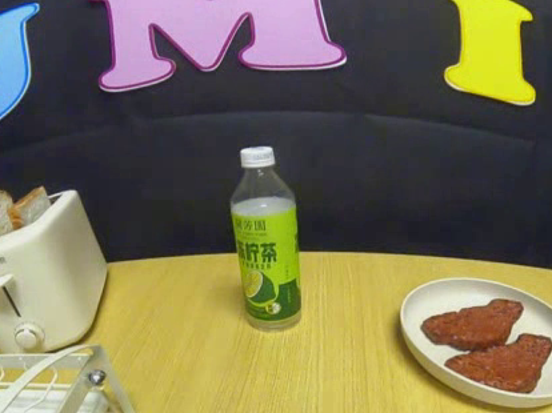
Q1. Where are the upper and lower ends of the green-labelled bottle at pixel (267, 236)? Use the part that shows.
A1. (256, 147) and (277, 326)

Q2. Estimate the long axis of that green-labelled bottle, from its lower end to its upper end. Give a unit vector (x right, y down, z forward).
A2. (-0.08, -0.98, -0.18)

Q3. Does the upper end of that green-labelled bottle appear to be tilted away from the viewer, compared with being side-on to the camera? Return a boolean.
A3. false

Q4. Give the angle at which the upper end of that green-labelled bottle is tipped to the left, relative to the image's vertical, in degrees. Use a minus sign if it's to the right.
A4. 6

